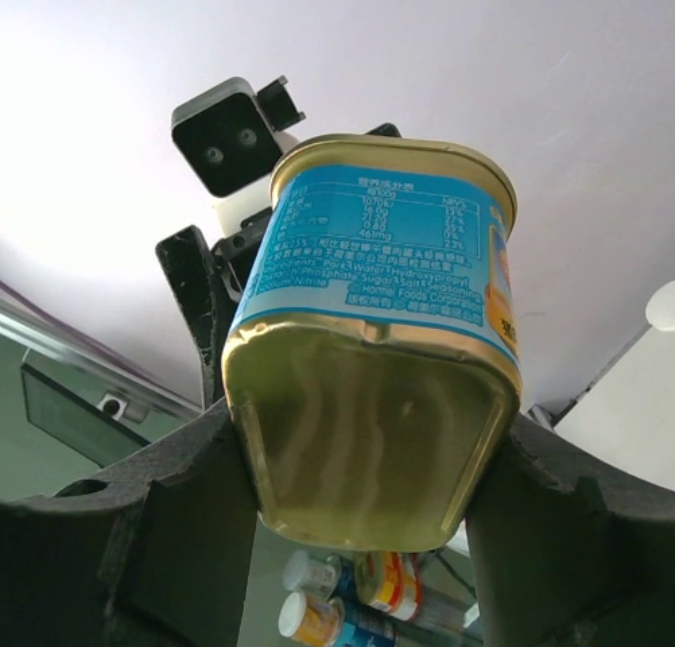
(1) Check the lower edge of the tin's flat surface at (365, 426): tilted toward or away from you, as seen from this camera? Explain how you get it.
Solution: Normal (right, down, forward): [-0.14, 0.64, -0.75]
Result: away
